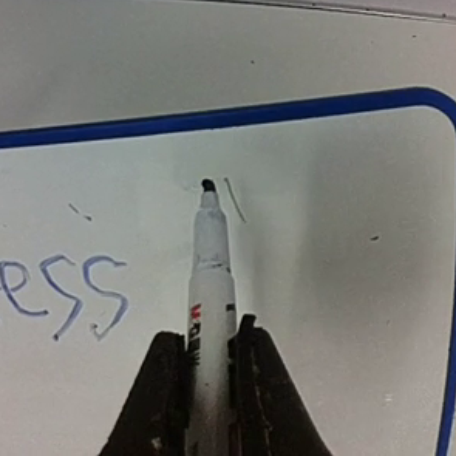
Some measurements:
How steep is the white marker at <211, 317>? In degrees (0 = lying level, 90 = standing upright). 26 deg.
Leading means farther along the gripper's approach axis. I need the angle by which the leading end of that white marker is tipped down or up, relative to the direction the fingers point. 12 deg down.
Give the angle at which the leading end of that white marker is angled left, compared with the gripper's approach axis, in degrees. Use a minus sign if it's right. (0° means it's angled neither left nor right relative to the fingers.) -1
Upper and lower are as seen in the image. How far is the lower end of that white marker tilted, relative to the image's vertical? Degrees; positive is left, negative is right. 0
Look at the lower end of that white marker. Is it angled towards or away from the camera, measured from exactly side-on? Towards.
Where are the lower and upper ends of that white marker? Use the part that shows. <210, 455> and <212, 180>
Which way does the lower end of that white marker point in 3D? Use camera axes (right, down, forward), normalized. (0.03, 0.50, -0.87)
